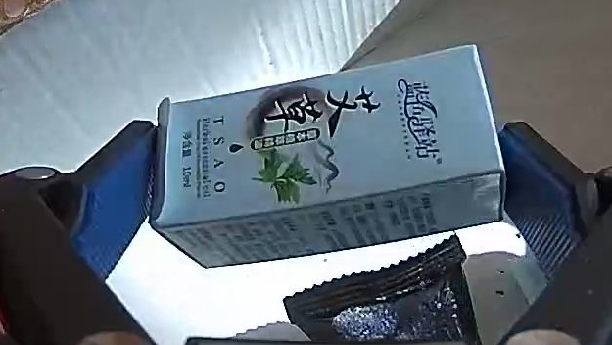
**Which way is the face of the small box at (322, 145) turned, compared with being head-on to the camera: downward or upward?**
up

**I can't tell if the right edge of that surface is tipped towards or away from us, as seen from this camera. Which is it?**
towards

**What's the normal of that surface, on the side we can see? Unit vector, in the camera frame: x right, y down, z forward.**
[-0.17, -0.38, -0.91]

